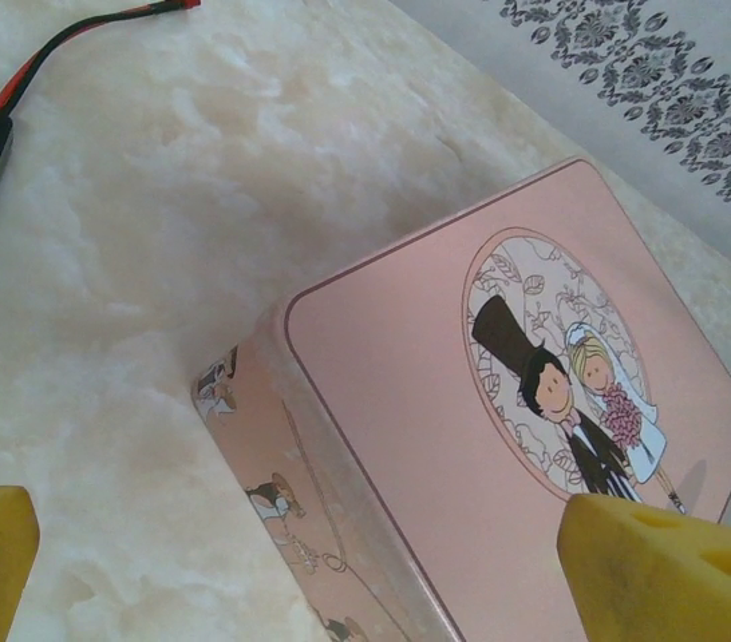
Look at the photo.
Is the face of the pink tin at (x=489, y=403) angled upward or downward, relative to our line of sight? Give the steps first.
Normal (right, down, forward): x=0.57, y=-0.33, z=-0.75
Result: Upward.
